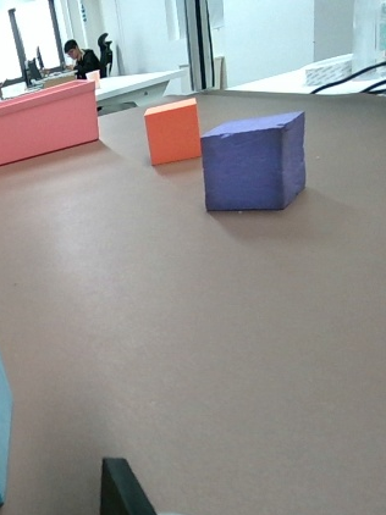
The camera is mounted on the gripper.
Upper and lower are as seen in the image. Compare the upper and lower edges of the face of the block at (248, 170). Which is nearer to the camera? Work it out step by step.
Normal (right, down, forward): [-0.32, 0.42, -0.85]
Result: the upper edge

